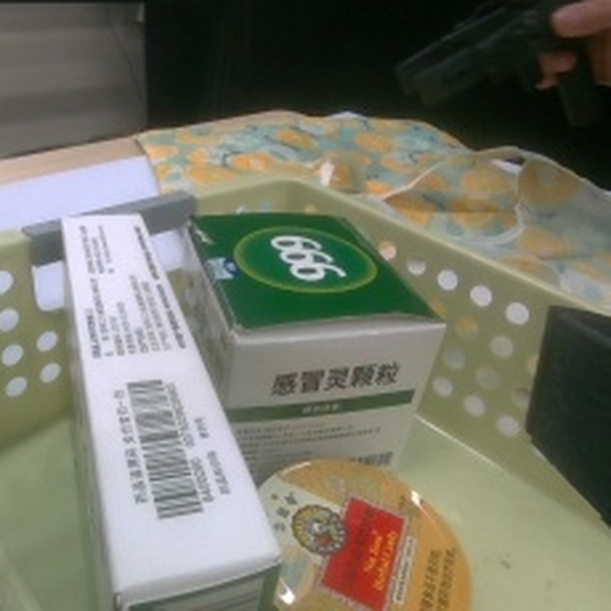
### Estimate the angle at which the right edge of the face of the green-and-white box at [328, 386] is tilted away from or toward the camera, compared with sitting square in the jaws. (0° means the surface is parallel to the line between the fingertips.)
Away from the camera by 12°

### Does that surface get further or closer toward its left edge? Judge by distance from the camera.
Closer

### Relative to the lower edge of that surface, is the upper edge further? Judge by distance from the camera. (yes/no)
No

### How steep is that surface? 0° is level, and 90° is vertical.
88°

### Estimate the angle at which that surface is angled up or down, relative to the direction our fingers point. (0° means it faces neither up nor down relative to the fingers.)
Down by 15°

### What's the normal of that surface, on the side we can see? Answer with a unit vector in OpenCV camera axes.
[0.36, 0.54, -0.76]

